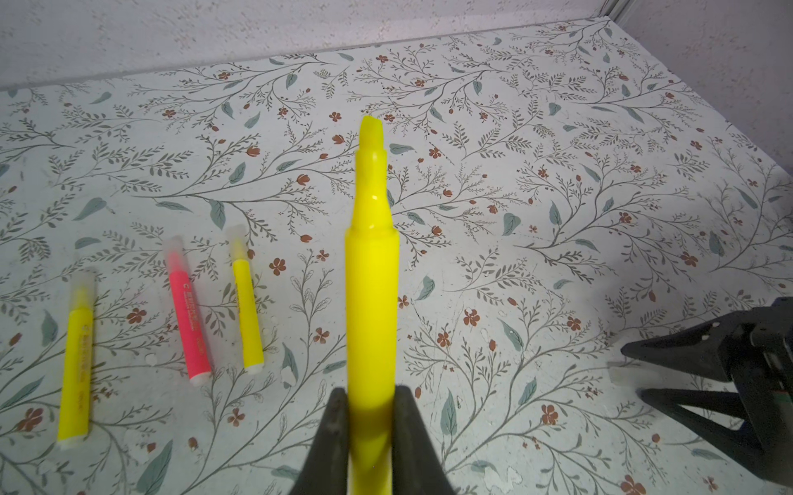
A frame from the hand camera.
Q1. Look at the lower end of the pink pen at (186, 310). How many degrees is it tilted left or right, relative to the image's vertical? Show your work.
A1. Ends: lower (202, 384); upper (170, 237)
Result: 12° right

